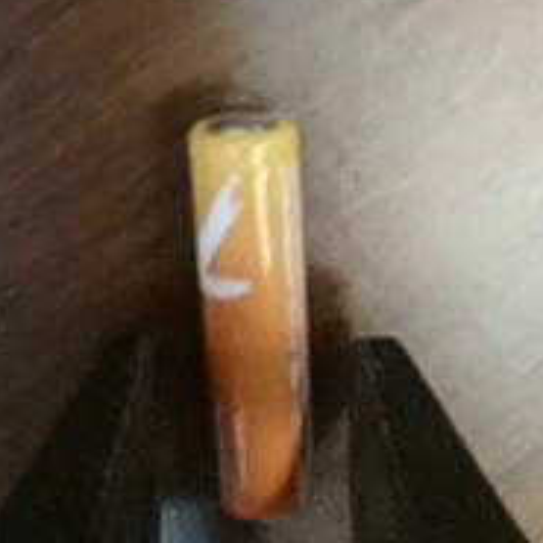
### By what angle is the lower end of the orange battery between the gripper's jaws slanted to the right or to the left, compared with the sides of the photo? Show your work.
Ends: lower <266, 518>; upper <241, 114>
Result: to the right by 4°

